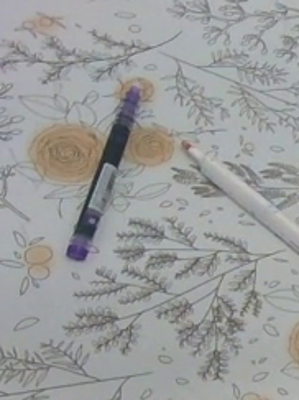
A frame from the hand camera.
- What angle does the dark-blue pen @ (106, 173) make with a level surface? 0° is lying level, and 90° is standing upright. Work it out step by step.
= Ends: upper (137, 87); lower (75, 259)
Axis, lower to upper (right, down, forward): x=0.28, y=-0.85, z=0.44
Up: x=-0.14, y=-0.49, z=-0.86
Result: 0 degrees
